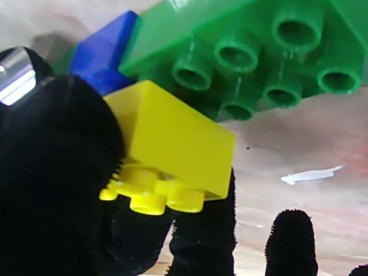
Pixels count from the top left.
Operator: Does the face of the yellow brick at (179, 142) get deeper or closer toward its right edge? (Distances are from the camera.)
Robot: deeper
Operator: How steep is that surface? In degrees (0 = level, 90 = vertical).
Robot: 89°
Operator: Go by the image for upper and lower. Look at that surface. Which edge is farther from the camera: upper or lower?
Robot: upper
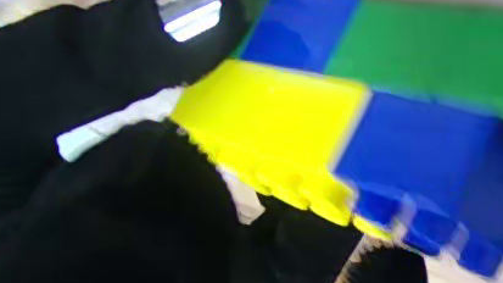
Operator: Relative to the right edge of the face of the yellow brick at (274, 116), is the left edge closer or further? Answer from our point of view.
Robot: further
